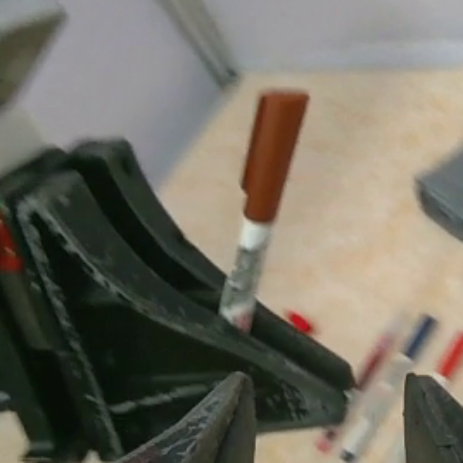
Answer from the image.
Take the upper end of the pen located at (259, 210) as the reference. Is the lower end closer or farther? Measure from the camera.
Farther

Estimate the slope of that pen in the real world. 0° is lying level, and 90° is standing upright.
48°

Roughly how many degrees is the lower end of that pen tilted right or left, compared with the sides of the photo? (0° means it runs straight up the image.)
Left by 12°

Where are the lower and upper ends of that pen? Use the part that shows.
(234, 329) and (284, 87)

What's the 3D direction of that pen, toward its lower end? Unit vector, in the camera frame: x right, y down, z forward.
(-0.16, 0.86, 0.48)

